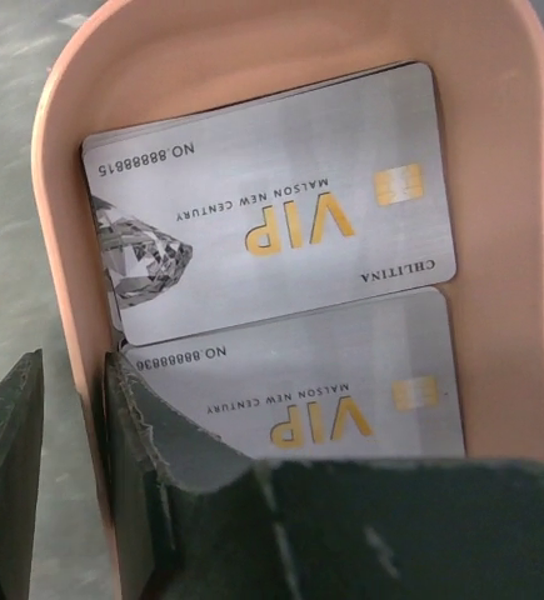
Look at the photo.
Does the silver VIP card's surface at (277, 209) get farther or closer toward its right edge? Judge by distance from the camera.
farther
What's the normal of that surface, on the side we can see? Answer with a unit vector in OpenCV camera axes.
[0.24, 0.19, -0.95]
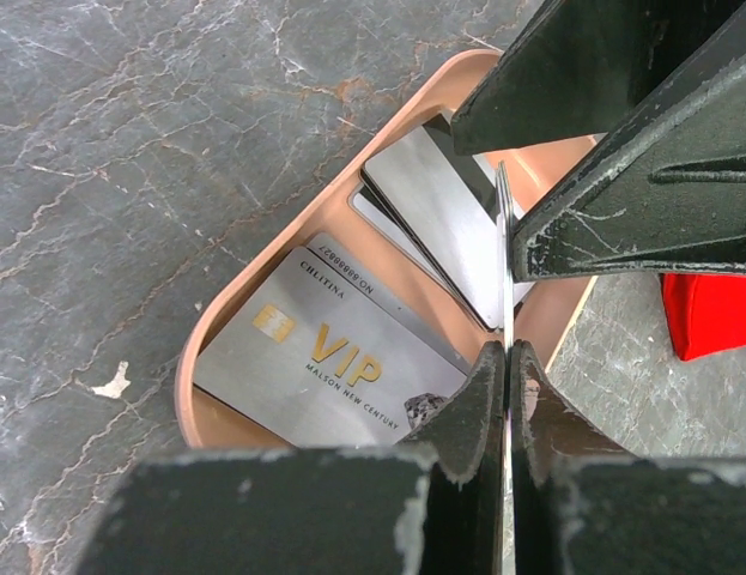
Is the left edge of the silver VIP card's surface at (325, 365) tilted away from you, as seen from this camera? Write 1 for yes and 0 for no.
0
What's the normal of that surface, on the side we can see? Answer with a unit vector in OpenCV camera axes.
[0.36, -0.19, -0.91]
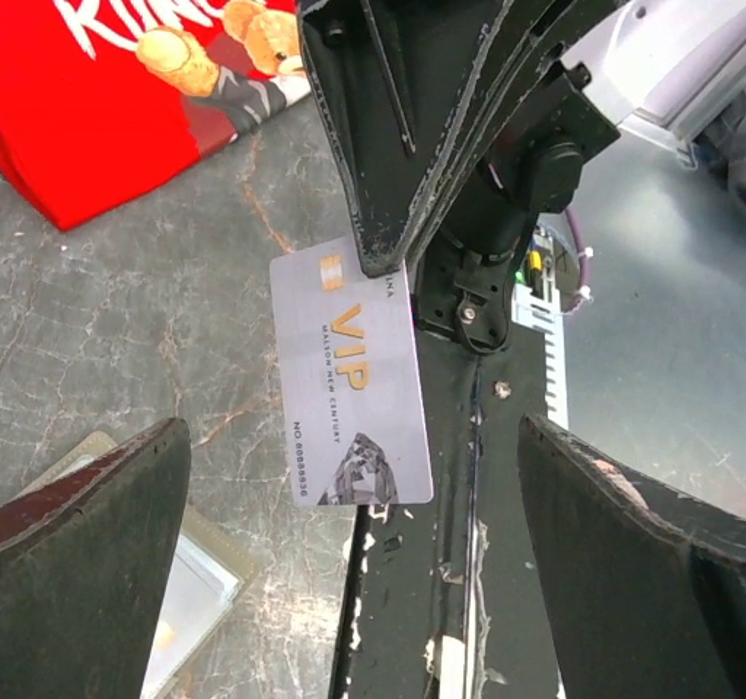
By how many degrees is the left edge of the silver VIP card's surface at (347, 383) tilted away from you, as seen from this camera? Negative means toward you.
34
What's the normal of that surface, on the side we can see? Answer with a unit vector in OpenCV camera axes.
[-0.53, -0.02, -0.85]
